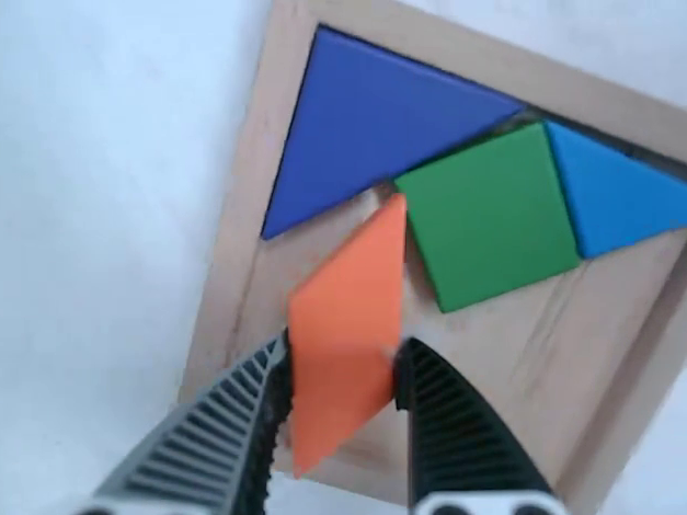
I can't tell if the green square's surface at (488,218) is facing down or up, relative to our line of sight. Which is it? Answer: down
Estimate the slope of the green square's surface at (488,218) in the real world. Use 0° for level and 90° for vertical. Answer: 1 degree
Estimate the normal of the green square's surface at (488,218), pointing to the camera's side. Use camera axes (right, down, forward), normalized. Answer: [-0.02, 0.28, -0.96]
